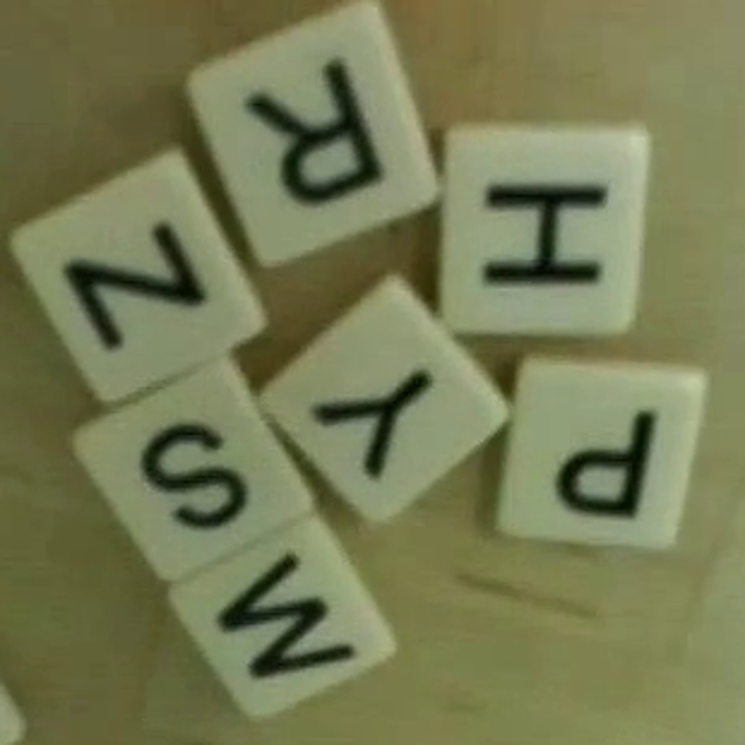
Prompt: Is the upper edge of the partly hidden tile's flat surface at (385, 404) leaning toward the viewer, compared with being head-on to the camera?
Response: Yes.

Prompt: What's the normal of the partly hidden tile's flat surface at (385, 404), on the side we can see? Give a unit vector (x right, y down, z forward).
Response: (0.00, 0.31, -0.95)

